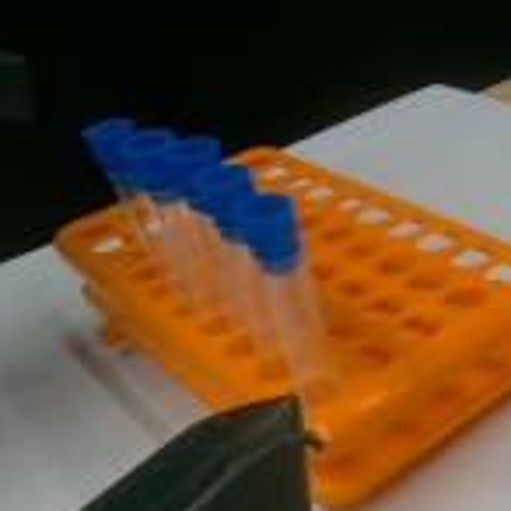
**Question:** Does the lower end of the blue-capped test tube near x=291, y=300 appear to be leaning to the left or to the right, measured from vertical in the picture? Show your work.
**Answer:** Ends: lower x=324, y=400; upper x=256, y=194
Result: right

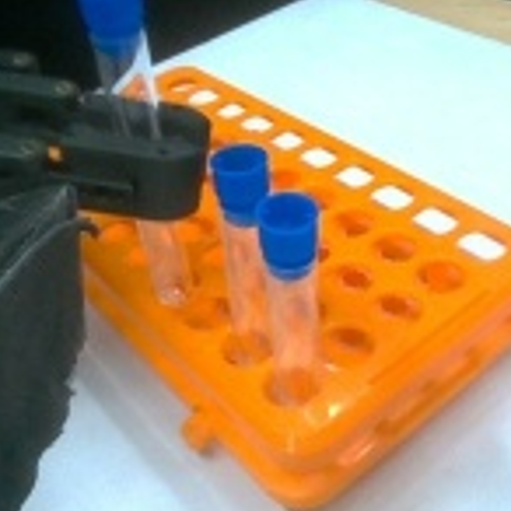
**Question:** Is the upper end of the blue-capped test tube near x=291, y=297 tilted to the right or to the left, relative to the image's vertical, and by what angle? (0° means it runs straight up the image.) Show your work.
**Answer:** Ends: upper x=285, y=193; lower x=298, y=404
Result: 4 degrees left

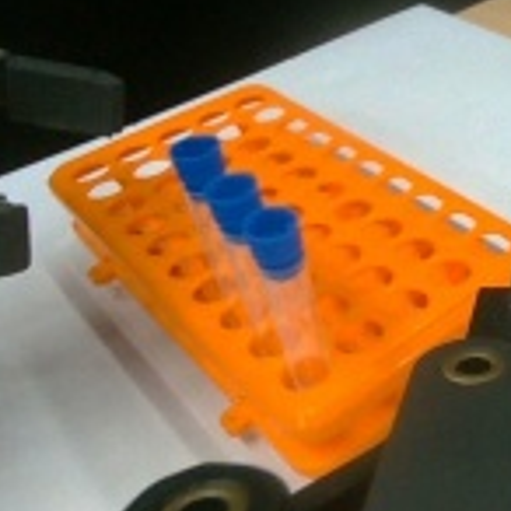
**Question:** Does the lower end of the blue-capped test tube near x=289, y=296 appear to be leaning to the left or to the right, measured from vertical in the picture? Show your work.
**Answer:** Ends: lower x=313, y=384; upper x=266, y=207
Result: right

